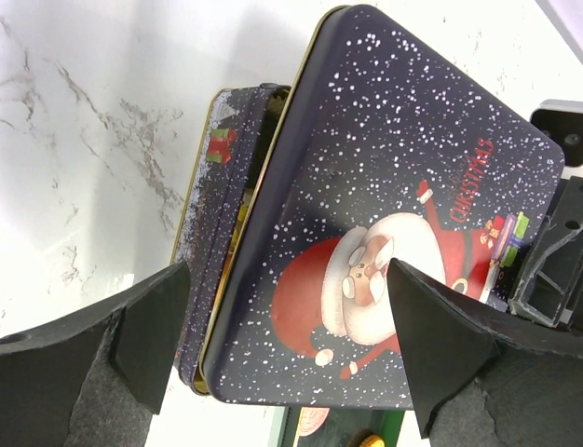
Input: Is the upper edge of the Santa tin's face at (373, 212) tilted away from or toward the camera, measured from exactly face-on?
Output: Toward
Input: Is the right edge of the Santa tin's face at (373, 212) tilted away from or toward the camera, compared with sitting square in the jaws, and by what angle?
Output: 24 deg away
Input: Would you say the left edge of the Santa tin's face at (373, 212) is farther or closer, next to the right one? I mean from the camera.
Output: Closer
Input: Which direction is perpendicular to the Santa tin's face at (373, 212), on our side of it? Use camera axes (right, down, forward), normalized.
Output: (0.41, 0.28, -0.87)
